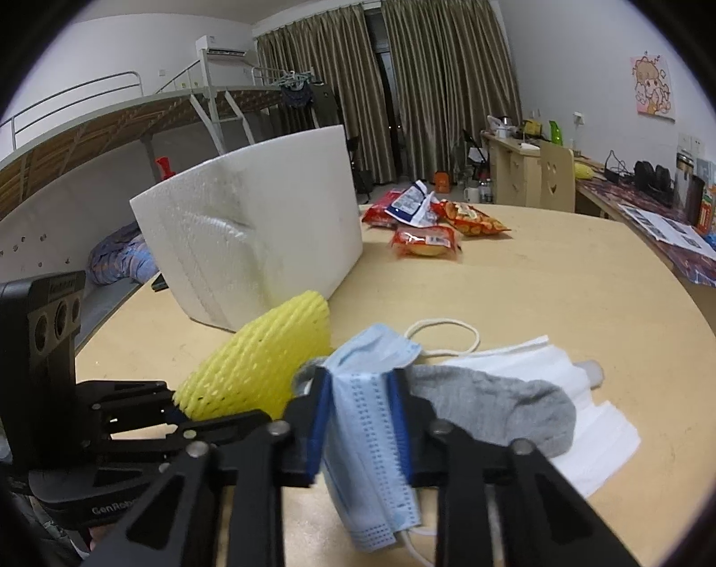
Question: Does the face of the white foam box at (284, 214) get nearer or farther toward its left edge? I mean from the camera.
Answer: nearer

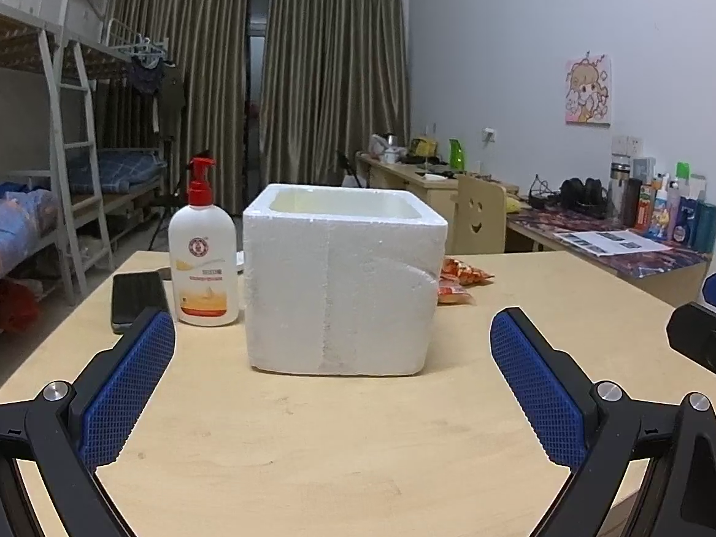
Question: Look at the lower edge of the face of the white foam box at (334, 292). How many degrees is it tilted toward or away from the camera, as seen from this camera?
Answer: away by 25 deg

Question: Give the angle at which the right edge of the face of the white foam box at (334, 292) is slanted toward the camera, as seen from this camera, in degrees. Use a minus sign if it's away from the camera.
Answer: -2

